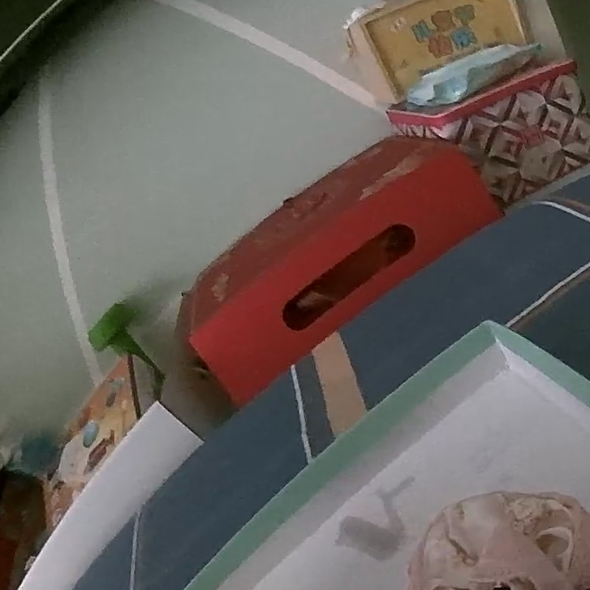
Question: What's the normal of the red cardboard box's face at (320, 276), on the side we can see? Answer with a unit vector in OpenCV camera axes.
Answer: x=-0.08, y=0.01, z=-1.00

